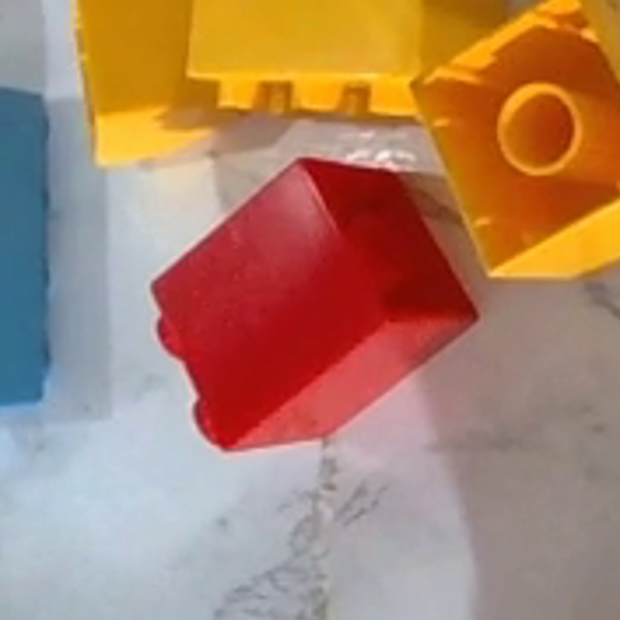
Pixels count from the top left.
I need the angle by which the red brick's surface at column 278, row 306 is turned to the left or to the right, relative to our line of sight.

34 deg left

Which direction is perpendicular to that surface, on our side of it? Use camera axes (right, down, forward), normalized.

(-0.54, 0.01, -0.84)

